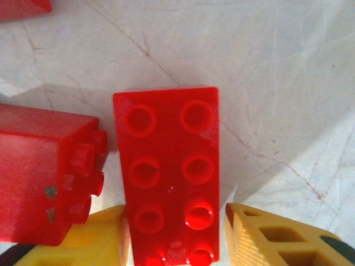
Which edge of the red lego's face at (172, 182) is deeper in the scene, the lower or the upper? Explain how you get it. Normal (right, down, forward): x=0.04, y=0.22, z=-0.98
Result: the lower edge
